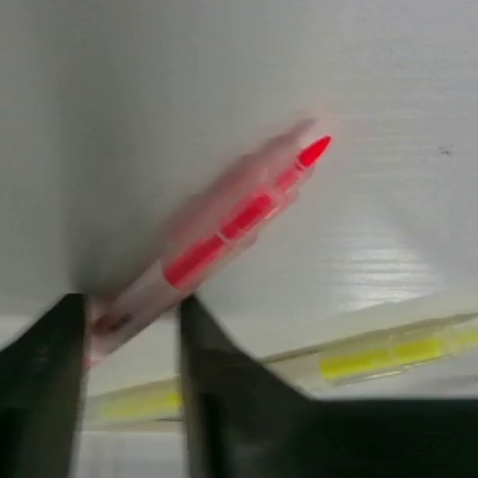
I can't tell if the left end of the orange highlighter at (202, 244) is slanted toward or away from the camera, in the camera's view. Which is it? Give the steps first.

Ends: left (85, 356); right (322, 128)
Axis, right to left (right, down, forward): [-0.56, 0.51, 0.65]
Result: Away from the camera.

